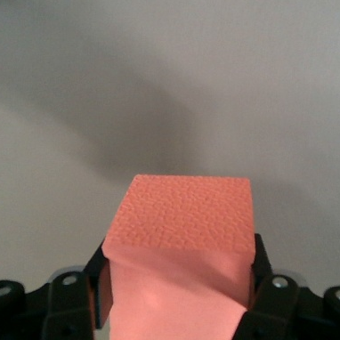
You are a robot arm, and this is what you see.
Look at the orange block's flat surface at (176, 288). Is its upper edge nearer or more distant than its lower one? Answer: nearer
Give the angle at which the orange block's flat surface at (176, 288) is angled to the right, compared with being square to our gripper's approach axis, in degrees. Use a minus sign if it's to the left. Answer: -5
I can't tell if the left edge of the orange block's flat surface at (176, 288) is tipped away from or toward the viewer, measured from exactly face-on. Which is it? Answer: away from the viewer
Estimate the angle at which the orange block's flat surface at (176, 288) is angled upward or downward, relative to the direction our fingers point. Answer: 17° downward
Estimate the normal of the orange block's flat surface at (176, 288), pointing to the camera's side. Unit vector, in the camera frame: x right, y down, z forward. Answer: [-0.16, 0.47, -0.87]
